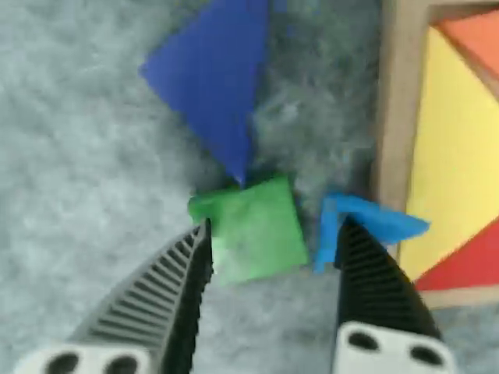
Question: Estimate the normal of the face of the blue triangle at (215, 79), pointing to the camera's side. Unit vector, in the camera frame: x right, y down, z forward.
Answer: (0.00, 0.41, -0.91)

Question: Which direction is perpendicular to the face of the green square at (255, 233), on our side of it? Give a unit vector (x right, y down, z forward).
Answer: (0.01, 0.42, -0.91)

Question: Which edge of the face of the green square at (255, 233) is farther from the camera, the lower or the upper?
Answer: the lower edge

